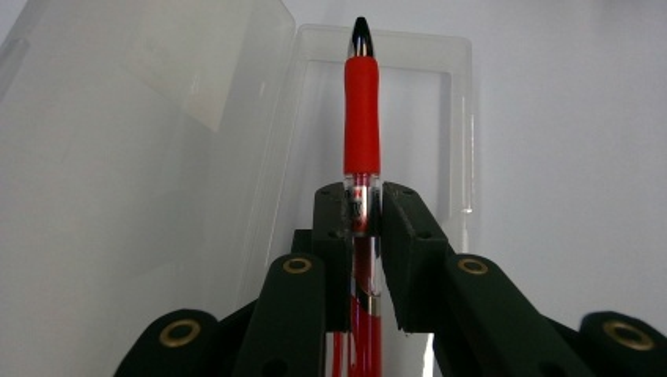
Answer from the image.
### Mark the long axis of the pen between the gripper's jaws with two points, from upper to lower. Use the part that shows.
(359, 17) and (368, 376)

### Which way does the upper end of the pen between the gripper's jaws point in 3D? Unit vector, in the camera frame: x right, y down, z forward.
x=-0.01, y=-0.99, z=0.12

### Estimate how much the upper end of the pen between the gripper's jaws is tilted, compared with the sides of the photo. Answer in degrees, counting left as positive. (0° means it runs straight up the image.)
1

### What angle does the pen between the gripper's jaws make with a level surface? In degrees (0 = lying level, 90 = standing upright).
13°.

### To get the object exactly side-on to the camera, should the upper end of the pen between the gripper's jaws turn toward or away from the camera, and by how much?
Turn it toward the camera by 7°.

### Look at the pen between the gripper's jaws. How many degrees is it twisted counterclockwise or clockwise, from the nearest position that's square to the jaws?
Counterclockwise by 1°.

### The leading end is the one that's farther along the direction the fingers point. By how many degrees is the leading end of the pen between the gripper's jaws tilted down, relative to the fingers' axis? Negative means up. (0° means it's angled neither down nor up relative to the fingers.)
-65

